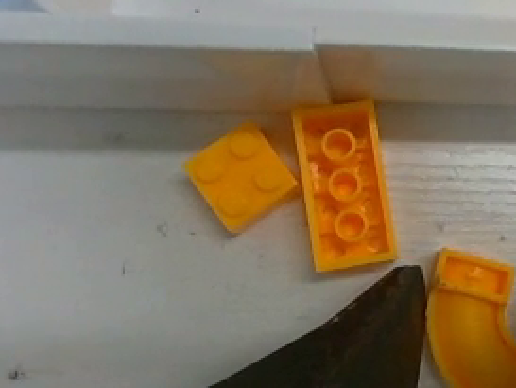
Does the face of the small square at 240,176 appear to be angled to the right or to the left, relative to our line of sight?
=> Left
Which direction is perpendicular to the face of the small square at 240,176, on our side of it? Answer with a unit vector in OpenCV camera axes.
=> (-0.16, -0.09, -0.98)
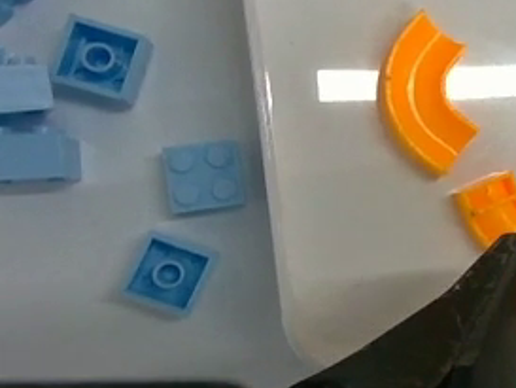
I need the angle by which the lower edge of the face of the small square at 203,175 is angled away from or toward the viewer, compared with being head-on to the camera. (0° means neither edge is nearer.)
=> 2° toward
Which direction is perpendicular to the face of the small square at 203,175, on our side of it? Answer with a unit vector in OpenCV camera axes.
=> (-0.02, -0.01, -1.00)
